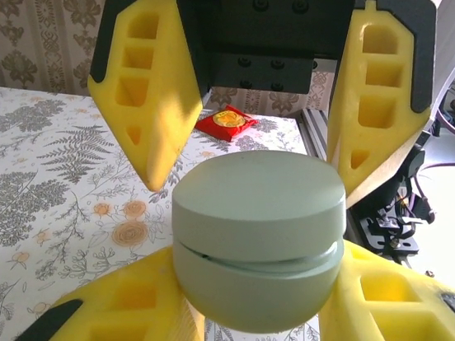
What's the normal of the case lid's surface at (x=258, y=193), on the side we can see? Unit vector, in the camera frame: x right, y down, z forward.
x=-0.04, y=-0.93, z=-0.37
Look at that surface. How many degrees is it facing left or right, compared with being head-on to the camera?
left by 1°
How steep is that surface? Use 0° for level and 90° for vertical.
17°
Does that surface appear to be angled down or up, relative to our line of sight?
up
